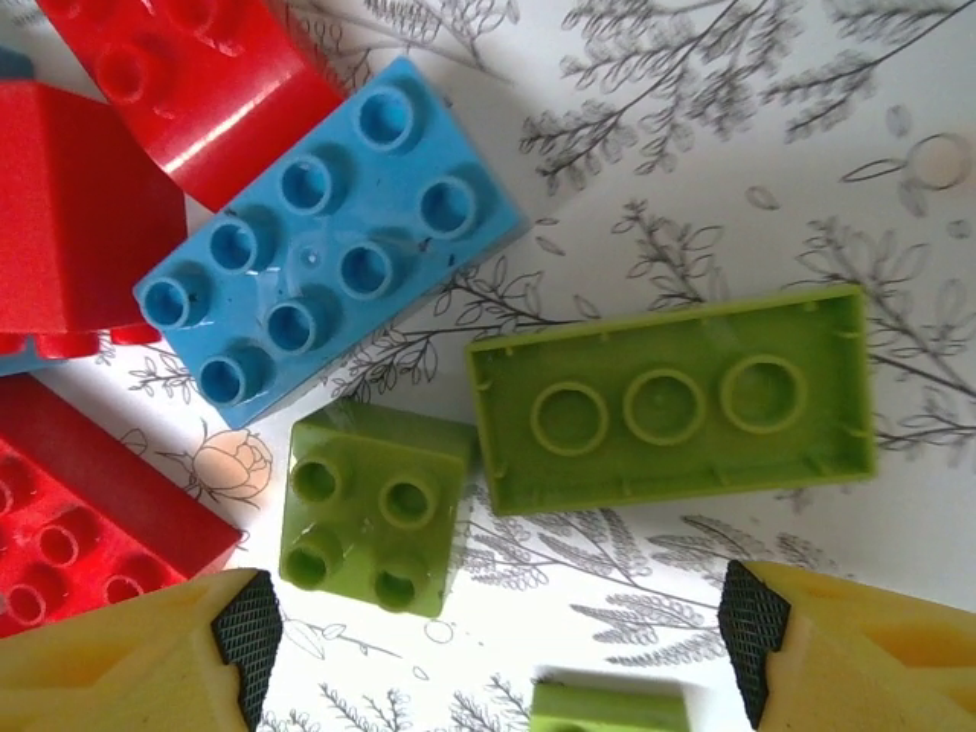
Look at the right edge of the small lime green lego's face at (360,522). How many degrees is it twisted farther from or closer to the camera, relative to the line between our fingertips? closer to the camera by 7°
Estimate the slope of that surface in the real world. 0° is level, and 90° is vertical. 4°
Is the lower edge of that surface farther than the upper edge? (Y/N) Y
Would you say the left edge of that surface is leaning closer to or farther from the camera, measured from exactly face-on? farther from the camera
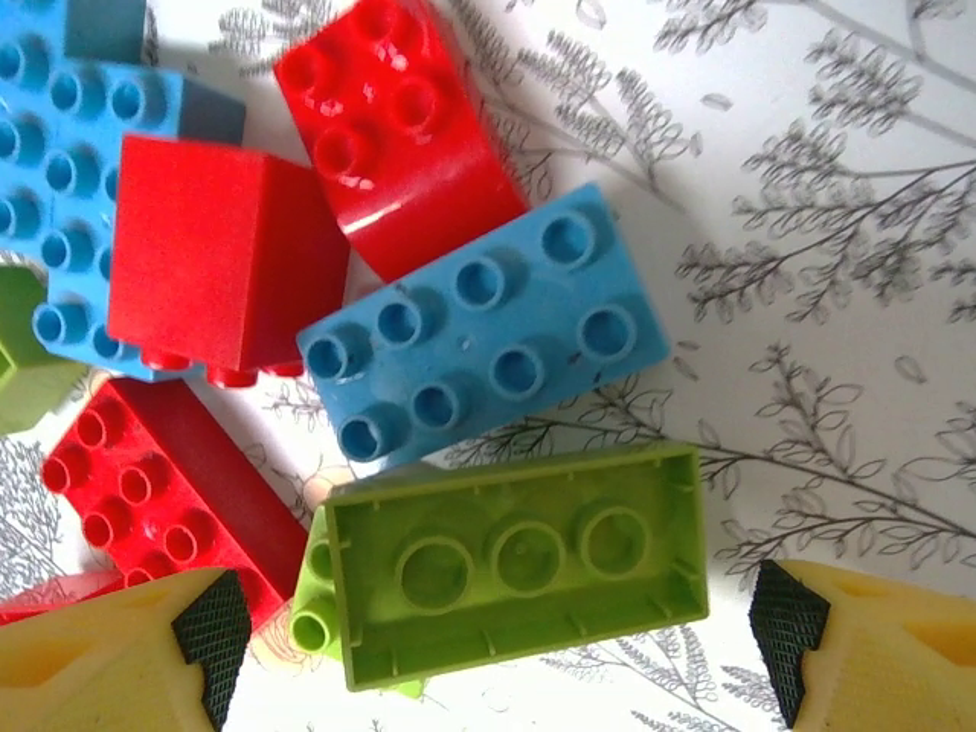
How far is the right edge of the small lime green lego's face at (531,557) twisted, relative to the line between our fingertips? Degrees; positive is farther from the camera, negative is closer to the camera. 9
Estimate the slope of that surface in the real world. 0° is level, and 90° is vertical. 25°
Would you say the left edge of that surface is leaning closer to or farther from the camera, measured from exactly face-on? closer to the camera
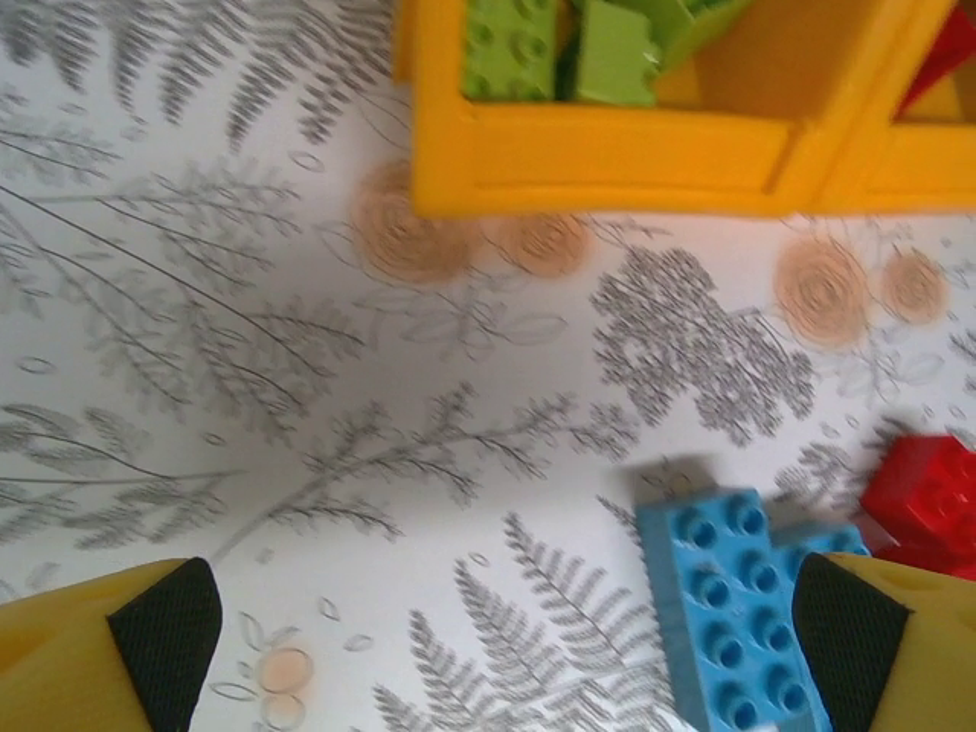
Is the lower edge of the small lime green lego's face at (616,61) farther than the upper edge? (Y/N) N
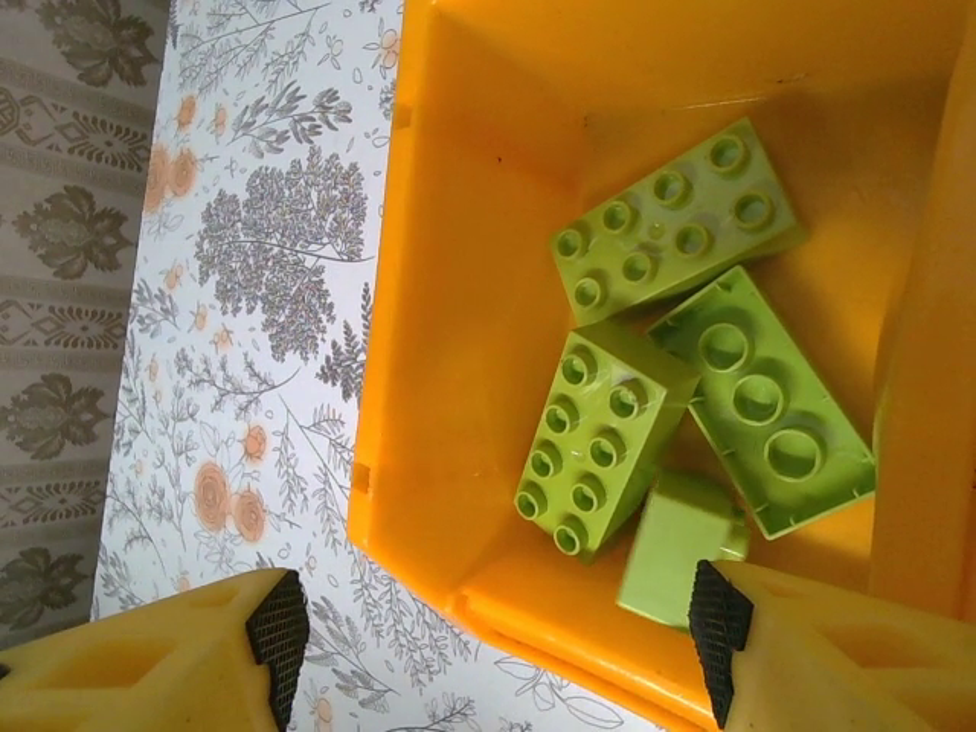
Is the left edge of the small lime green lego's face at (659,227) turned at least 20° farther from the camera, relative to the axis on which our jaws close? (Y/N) Y
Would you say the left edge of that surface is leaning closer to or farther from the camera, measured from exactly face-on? farther from the camera
